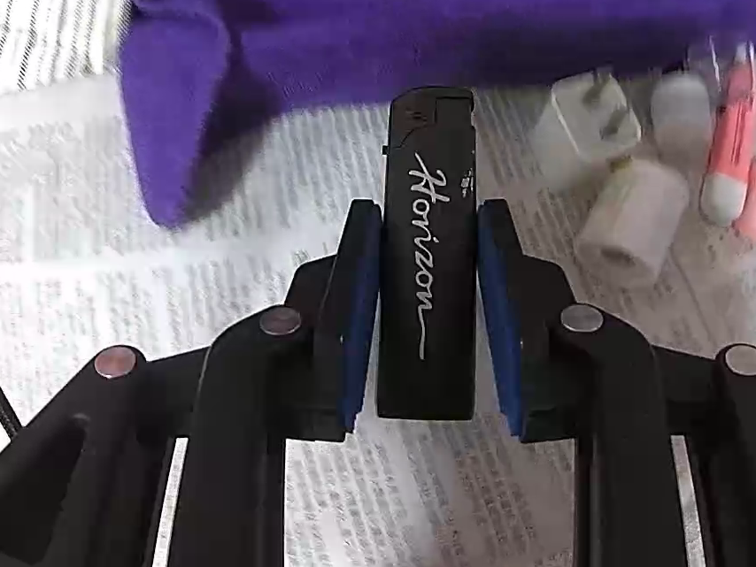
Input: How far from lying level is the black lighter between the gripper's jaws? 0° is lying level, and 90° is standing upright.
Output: 6°
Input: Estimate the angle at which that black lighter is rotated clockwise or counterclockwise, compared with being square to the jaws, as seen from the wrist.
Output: 1° clockwise
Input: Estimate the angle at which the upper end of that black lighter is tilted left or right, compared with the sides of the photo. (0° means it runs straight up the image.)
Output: 1° right
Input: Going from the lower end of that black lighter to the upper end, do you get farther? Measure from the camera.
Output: yes
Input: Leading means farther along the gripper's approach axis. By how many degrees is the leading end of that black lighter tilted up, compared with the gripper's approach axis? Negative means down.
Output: 46
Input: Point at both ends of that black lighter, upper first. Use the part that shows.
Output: (431, 87) and (428, 421)
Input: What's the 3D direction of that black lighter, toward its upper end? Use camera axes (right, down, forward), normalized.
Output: x=0.04, y=-0.99, z=0.12
